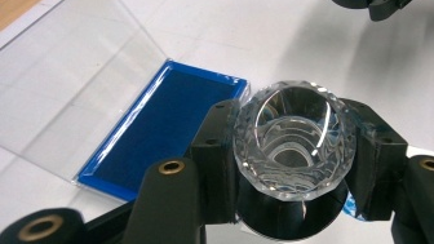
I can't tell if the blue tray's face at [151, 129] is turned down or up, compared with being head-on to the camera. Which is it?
Up
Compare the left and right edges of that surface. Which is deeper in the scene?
Left
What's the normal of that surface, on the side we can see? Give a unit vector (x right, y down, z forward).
[-0.17, -0.57, -0.81]
